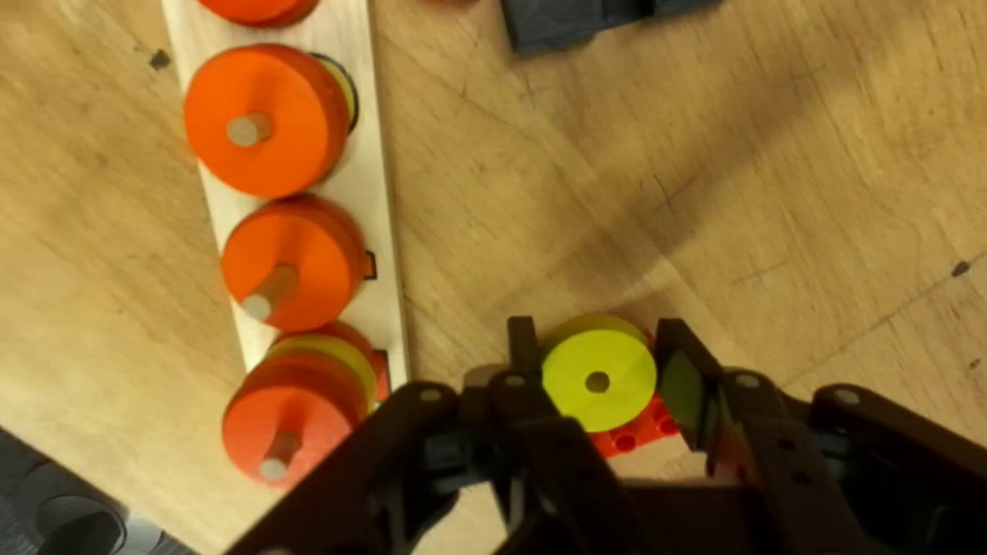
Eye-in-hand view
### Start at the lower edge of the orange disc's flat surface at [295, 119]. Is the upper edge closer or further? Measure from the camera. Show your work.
Normal (right, down, forward): (0.04, 0.40, -0.92)
Result: closer

